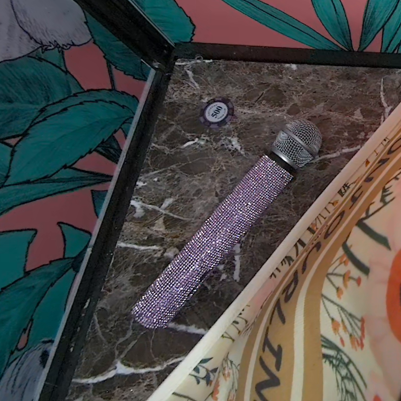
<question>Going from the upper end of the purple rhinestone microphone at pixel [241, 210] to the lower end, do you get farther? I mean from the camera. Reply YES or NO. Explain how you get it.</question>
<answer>Ends: lower [143, 325]; upper [313, 124]
Axis, upper to lower (right, down, forward): [-0.61, 0.78, 0.17]
Result: YES</answer>
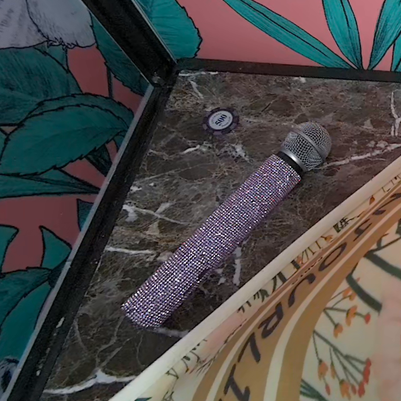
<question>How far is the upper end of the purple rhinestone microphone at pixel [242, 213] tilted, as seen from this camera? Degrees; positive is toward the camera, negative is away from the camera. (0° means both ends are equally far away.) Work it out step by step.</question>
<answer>Ends: upper [324, 129]; lower [134, 322]
Axis, lower to upper (right, down, forward): [0.68, -0.73, 0.00]
Result: -2</answer>
